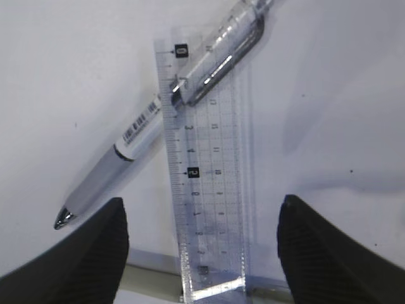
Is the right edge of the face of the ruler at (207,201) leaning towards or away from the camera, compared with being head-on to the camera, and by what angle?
Away by 1°.
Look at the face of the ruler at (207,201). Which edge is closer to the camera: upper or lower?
Upper.
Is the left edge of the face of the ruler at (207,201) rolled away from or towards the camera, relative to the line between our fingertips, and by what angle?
Away by 1°.
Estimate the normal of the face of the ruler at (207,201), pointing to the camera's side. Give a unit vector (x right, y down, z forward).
(0.00, 0.31, -0.95)
